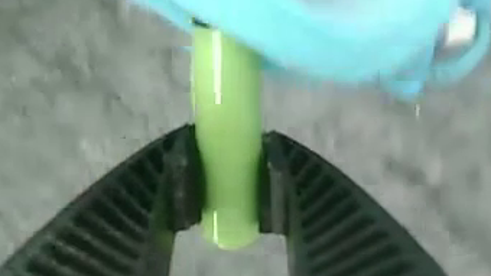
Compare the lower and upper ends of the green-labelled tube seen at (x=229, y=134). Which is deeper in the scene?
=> lower
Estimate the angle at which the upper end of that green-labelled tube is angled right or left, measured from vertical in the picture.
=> left by 2°
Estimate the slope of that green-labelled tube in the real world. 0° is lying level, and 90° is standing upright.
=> 3°
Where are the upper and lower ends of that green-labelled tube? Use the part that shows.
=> (x=224, y=25) and (x=233, y=248)
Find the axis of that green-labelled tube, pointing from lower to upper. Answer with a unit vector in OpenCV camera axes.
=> x=-0.03, y=-0.88, z=-0.48
